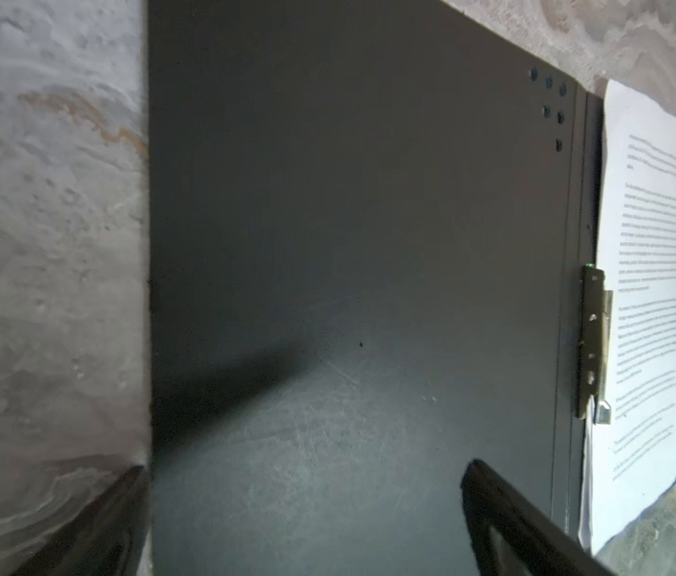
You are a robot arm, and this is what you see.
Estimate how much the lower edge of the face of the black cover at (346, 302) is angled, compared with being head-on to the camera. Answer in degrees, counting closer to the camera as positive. -4
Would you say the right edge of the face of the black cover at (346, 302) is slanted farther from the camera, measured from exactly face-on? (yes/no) Yes.
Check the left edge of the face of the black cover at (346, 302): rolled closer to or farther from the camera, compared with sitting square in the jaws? Closer.
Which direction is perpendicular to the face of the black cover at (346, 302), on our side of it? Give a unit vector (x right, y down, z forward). [0.55, 0.02, -0.84]
